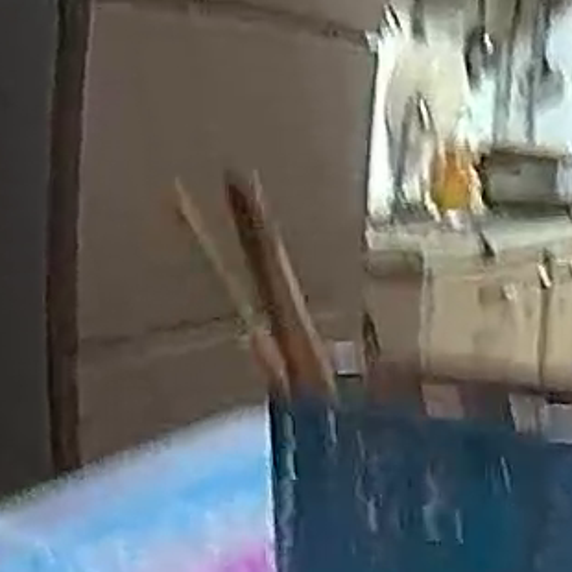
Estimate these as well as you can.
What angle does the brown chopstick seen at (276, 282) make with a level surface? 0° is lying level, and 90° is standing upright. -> 62 degrees
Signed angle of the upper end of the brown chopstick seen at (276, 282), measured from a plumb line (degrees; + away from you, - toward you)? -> -20
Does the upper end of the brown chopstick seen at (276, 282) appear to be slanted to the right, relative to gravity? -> Nope
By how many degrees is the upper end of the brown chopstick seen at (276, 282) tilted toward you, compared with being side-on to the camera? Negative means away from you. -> 26
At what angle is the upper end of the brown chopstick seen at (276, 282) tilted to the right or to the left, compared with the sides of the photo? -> Left by 20 degrees
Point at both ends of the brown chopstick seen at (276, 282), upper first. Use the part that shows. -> (236, 171) and (318, 392)
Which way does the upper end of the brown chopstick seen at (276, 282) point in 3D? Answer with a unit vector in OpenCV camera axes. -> [-0.33, -0.84, -0.44]
